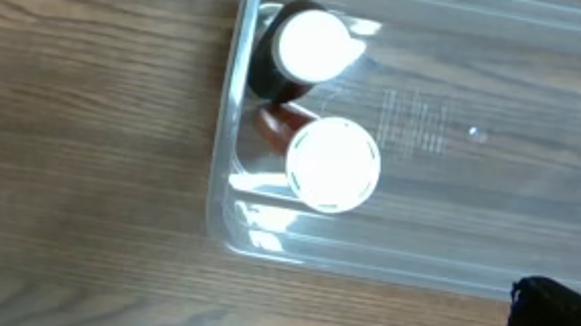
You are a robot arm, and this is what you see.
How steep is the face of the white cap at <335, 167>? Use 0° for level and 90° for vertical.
6°

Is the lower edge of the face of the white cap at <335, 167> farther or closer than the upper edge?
farther

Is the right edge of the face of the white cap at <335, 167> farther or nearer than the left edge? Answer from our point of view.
farther

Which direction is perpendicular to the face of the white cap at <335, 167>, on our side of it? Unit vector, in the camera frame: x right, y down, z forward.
(0.12, 0.21, -0.97)

